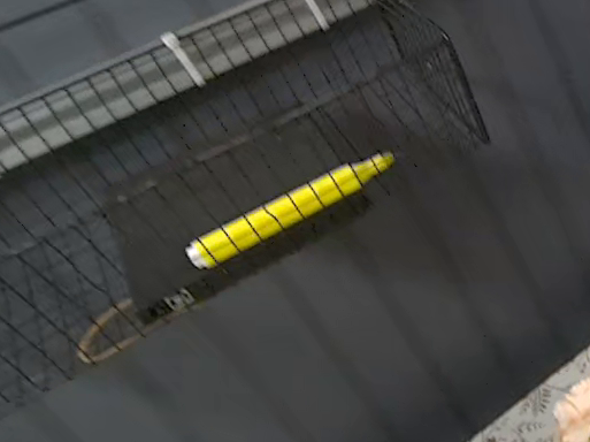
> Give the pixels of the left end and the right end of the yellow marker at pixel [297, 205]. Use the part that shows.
[189, 260] and [394, 155]
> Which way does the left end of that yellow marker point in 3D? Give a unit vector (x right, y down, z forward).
[-0.87, 0.49, -0.01]
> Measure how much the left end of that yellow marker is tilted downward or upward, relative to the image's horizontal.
27° down
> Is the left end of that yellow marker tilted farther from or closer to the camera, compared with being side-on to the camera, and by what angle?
1° closer
